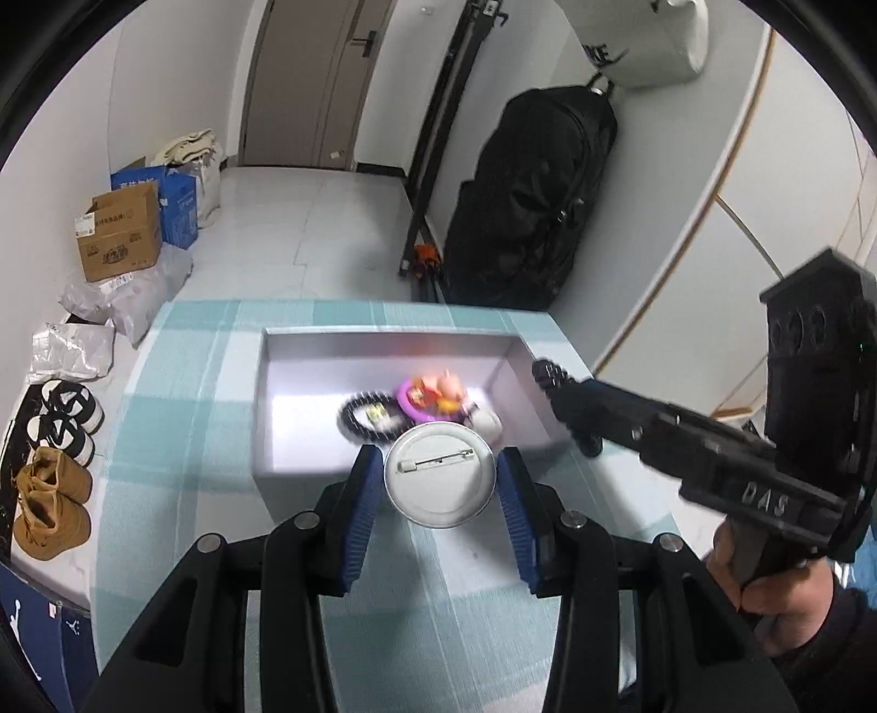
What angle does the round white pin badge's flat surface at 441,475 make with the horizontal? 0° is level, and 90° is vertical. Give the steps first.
Normal (right, down, forward): (0.00, -0.58, -0.81)
Up: (0.26, -0.71, -0.65)
Result: 19°
